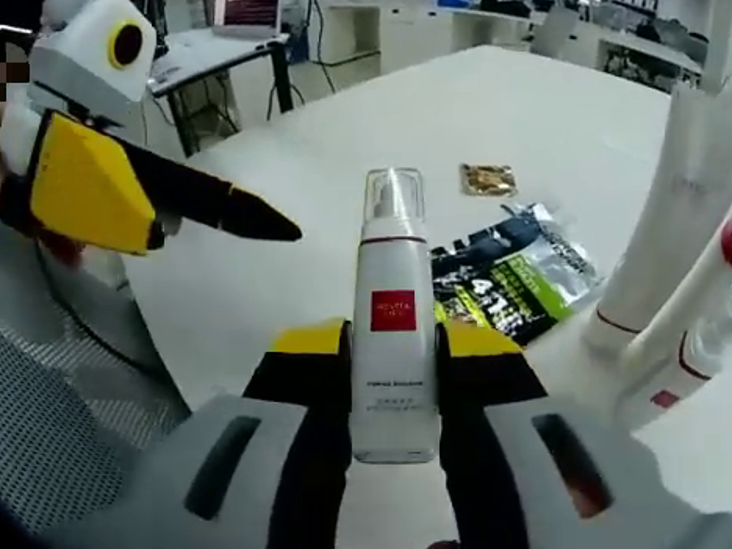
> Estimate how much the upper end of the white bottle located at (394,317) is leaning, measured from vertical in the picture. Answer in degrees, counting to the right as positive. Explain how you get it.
Ends: upper (391,169); lower (398,462)
Result: -1
